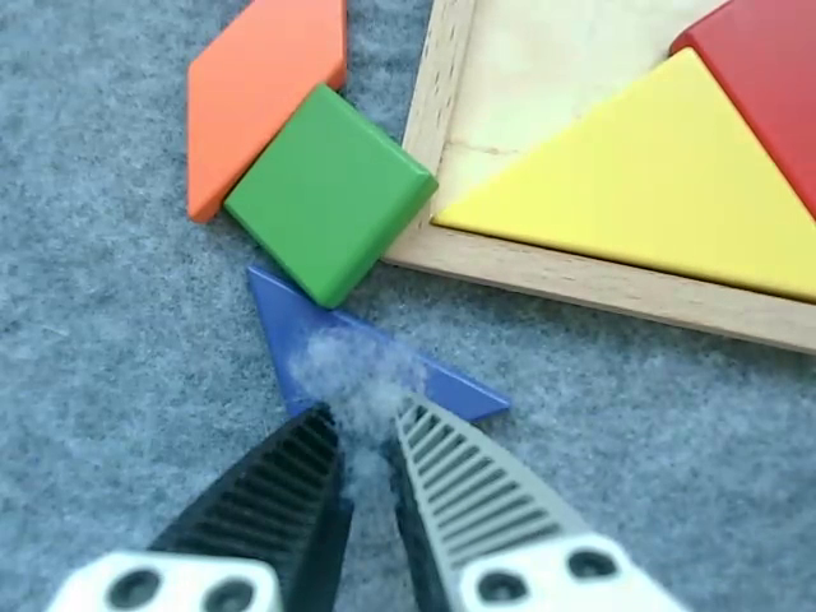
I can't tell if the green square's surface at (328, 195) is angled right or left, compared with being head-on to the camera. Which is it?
Left
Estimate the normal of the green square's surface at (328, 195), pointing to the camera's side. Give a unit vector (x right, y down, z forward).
(-0.30, -0.08, -0.95)
